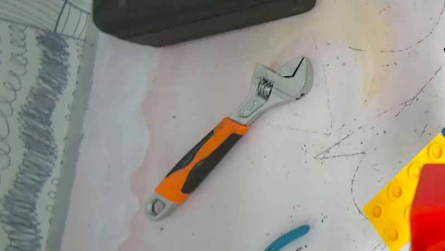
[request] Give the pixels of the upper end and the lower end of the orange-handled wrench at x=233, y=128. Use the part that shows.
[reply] x=304, y=57 and x=146, y=216
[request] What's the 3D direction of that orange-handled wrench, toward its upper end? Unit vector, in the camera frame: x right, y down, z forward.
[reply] [0.59, -0.68, -0.42]
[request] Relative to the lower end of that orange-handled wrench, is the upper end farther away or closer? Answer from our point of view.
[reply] Closer
